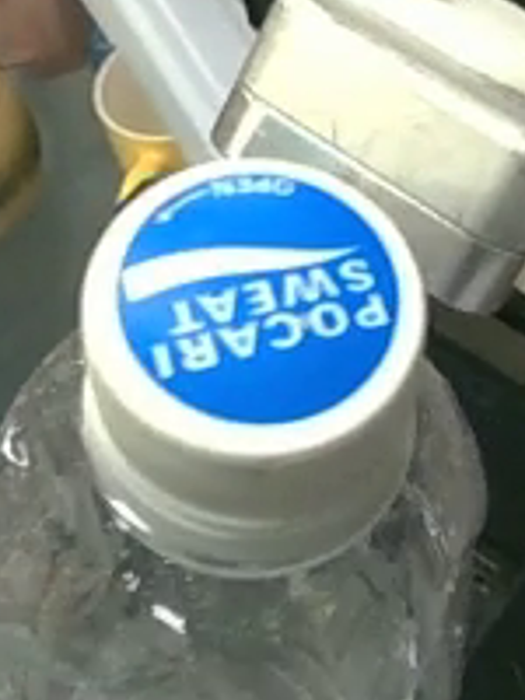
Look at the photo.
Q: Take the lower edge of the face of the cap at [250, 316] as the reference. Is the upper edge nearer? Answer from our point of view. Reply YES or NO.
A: NO
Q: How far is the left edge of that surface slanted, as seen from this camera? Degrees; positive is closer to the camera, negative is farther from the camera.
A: 5
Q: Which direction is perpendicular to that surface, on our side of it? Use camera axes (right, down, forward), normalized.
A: x=0.09, y=-0.42, z=-0.90
